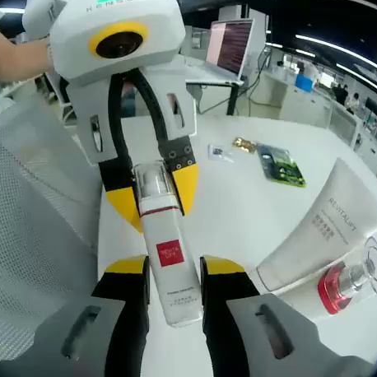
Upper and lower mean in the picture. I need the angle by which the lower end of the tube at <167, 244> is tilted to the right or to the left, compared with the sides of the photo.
Right by 14 deg
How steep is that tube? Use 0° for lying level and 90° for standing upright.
19 deg
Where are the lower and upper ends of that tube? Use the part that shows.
<189, 324> and <148, 162>
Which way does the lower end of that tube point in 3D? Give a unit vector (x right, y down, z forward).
[0.27, 0.90, -0.34]
